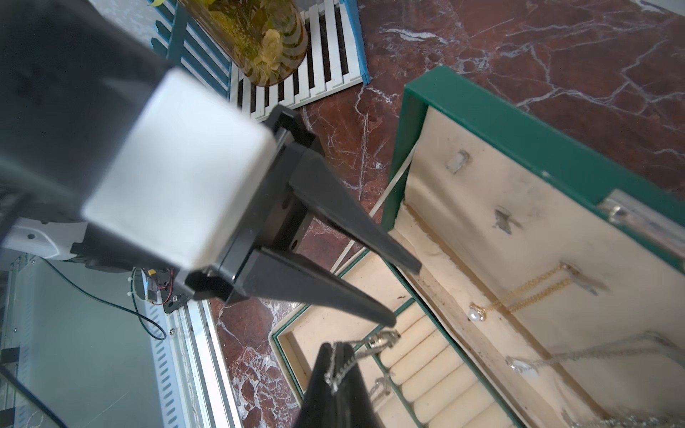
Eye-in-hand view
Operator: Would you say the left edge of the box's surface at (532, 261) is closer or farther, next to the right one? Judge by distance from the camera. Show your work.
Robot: Normal (right, down, forward): [-0.81, 0.50, -0.30]
Result: Farther.
